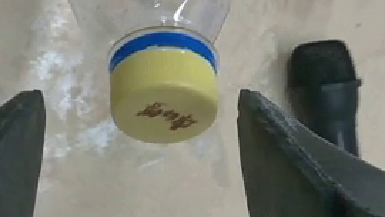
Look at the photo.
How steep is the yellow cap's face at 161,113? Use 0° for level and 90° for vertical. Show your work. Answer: Normal (right, down, forward): (0.07, 0.76, -0.65)
Up: (0.45, -0.03, -0.89)
Result: 54°
